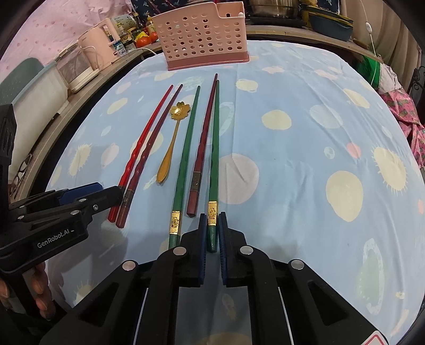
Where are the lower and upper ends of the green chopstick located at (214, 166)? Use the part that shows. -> (211, 252) and (217, 80)
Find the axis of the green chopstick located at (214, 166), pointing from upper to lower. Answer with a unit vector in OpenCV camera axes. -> x=-0.04, y=0.84, z=-0.54
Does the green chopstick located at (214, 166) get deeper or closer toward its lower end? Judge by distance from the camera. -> Closer
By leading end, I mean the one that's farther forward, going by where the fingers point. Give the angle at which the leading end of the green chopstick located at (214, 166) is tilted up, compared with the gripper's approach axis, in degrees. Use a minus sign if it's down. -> 45
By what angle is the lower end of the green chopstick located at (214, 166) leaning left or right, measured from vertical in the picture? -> 2 deg left
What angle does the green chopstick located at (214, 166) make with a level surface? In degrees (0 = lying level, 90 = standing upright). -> 1 deg
